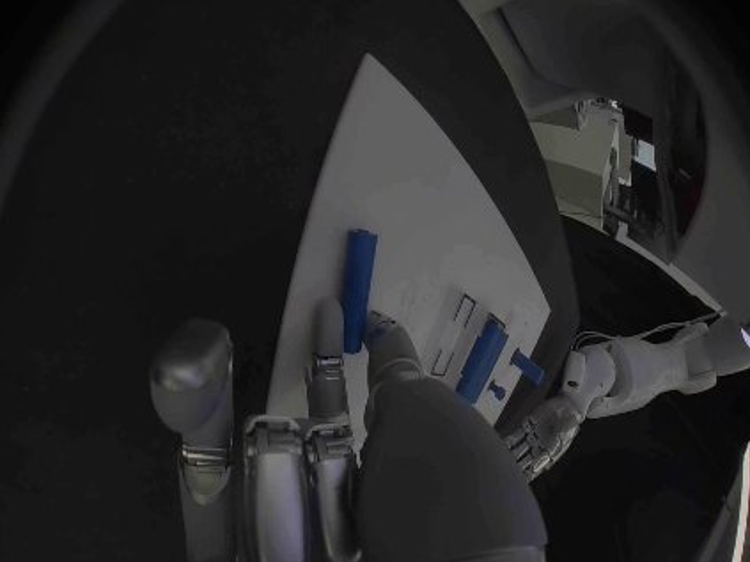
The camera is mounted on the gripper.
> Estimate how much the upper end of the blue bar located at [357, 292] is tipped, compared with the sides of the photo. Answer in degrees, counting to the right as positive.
6
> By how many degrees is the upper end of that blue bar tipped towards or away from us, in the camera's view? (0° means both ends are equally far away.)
Towards by 22 degrees
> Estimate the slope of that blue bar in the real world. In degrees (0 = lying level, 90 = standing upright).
5 degrees
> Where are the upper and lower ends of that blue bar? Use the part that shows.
[363, 229] and [350, 353]
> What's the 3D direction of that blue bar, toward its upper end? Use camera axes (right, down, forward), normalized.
(0.15, -0.94, -0.32)
